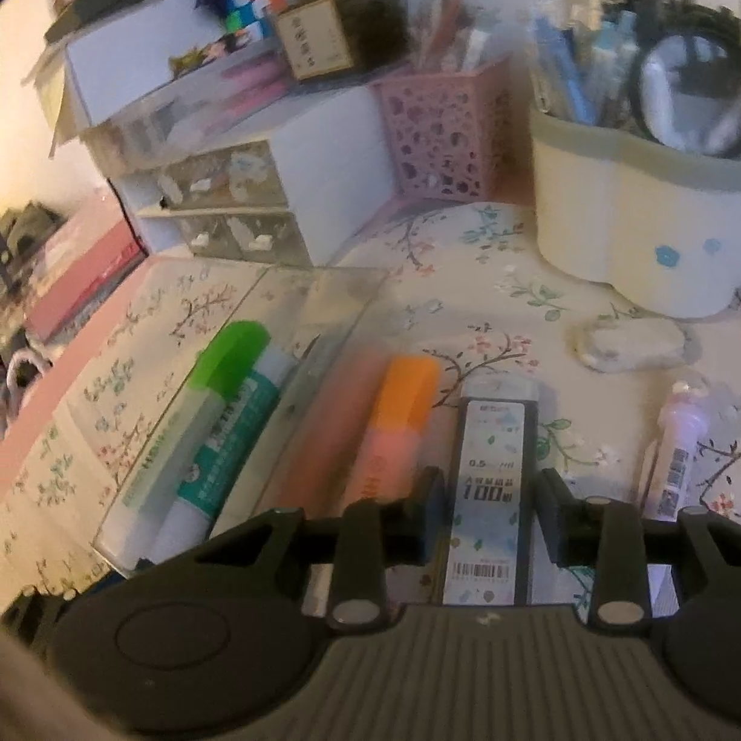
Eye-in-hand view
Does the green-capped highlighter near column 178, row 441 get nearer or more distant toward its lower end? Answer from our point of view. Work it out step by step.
Ends: lower column 115, row 568; upper column 256, row 320
Axis, upper to lower (right, down, forward): [-0.37, 0.75, -0.55]
Result: Nearer

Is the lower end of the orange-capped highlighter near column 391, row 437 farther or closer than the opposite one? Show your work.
Ends: lower column 362, row 521; upper column 423, row 354
Axis, upper to lower (right, down, forward): [-0.35, 0.76, -0.54]
Result: Closer

